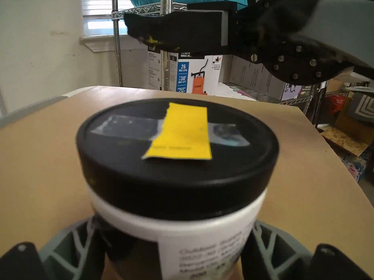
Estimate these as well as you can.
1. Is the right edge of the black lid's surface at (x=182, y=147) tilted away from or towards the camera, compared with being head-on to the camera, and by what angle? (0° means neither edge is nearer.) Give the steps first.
Normal (right, down, forward): (0.07, -0.86, -0.50)
Result: away by 6 degrees
